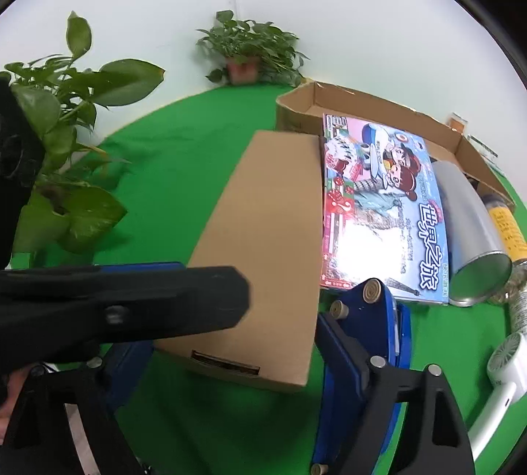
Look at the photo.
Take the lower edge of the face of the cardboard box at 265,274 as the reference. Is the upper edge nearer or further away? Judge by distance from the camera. Further away
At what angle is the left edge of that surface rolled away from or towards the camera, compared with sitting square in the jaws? Away by 5 deg
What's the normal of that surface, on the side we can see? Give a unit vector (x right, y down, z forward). [0.01, -0.66, -0.75]
